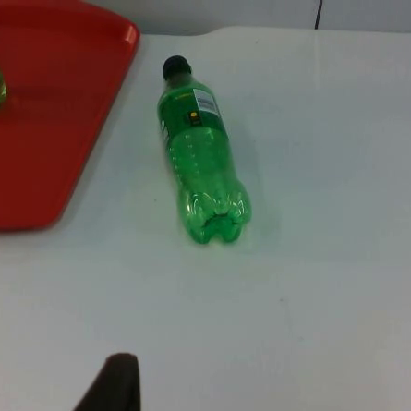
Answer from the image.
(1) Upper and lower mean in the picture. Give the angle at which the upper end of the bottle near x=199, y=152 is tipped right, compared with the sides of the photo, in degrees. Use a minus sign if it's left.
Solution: -15
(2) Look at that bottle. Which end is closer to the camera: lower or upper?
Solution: The lower end.
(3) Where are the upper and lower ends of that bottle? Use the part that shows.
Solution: x=174, y=56 and x=223, y=243
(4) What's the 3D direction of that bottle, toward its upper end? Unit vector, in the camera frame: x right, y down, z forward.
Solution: [-0.21, -0.79, 0.57]
